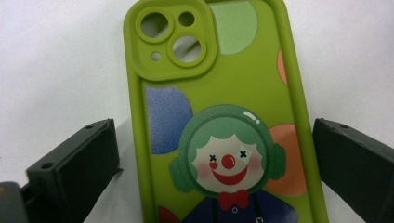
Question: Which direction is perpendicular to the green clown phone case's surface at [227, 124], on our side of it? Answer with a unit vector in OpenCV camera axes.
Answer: [0.00, -0.12, -0.99]

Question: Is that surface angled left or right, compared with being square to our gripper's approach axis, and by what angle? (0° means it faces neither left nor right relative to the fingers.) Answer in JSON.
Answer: {"direction": "none", "degrees": 0}

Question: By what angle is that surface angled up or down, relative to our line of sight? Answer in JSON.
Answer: {"direction": "up", "degrees": 4}

